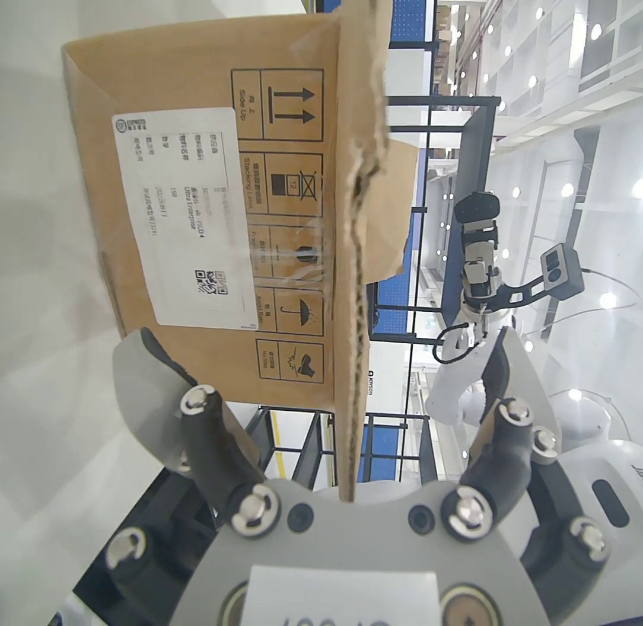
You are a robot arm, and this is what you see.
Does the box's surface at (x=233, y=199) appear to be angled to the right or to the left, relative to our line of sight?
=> Left.
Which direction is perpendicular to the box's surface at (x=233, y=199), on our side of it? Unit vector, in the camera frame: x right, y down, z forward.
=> x=-0.18, y=0.39, z=-0.90
